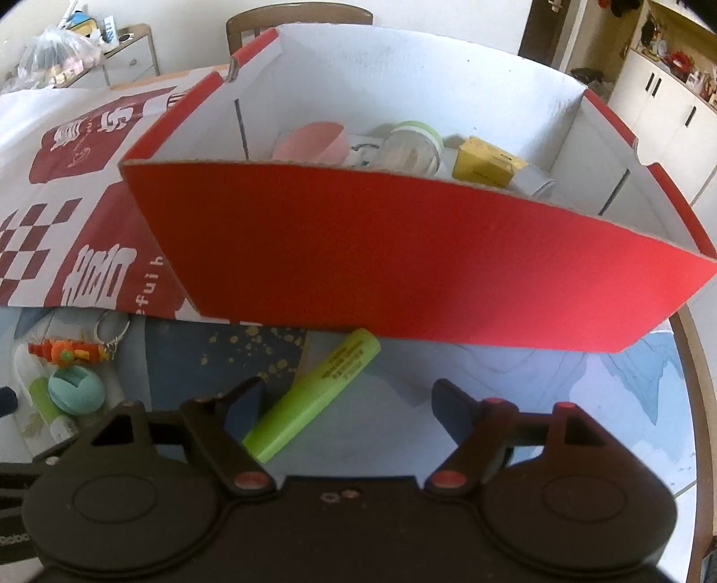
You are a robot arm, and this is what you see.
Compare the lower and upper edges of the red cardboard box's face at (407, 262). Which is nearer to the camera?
Upper.
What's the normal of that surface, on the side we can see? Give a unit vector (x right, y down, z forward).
x=-0.09, y=0.86, z=-0.50
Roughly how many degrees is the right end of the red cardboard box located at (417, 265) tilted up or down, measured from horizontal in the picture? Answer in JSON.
{"direction": "down", "degrees": 9}
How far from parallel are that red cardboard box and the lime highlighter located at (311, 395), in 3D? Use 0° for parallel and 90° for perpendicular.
52 degrees.
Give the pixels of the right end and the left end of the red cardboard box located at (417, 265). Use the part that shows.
(709, 326) and (113, 233)
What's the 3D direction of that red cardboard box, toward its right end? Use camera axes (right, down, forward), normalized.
x=0.99, y=0.13, z=0.05
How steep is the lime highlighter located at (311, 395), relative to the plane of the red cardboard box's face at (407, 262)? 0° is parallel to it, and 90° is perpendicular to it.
52 degrees.
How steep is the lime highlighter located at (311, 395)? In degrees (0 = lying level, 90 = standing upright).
5 degrees.
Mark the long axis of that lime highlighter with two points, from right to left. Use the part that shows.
(373, 334) and (249, 453)
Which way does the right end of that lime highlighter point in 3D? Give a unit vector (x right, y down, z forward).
x=0.69, y=-0.62, z=0.38
